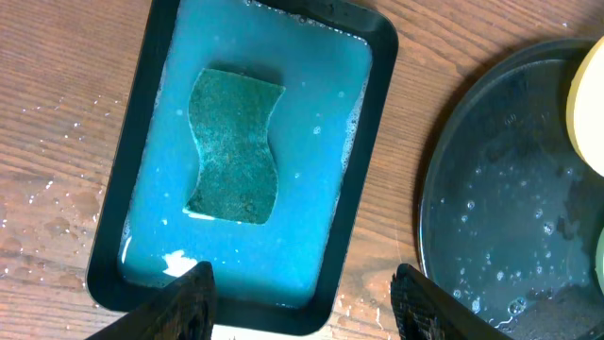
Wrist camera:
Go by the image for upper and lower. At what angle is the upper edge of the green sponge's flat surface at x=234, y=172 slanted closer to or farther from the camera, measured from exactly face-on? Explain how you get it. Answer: Normal (right, down, forward): x=0.18, y=0.05, z=-0.98
Result: Closer by 3 degrees
